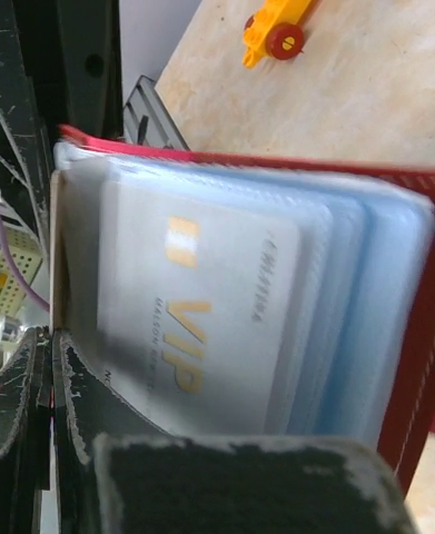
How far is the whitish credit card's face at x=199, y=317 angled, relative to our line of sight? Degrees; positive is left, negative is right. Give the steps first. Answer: Normal (right, down, forward): [-0.54, 0.15, -0.83]
Result: 36
